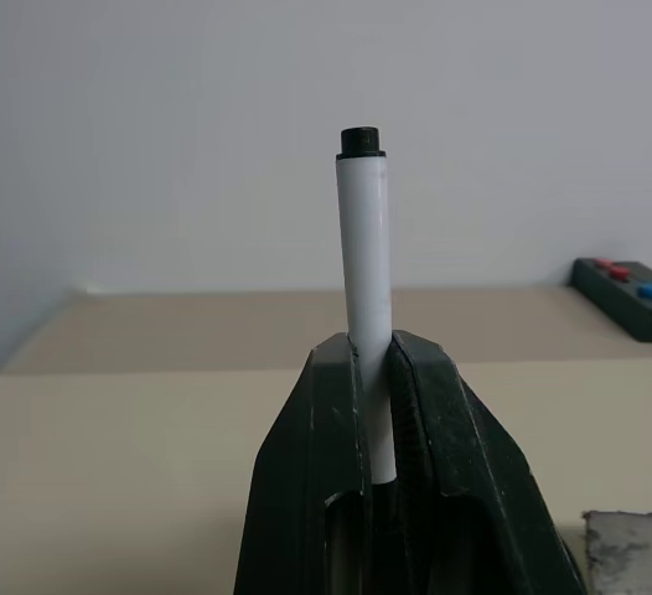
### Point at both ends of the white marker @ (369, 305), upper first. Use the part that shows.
(357, 128) and (381, 483)

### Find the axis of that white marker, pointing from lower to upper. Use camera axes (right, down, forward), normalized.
x=-0.08, y=-0.99, z=-0.09

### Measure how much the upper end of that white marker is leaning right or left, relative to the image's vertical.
Left by 4°.

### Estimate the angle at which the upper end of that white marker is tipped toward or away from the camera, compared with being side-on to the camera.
Toward by 7°.

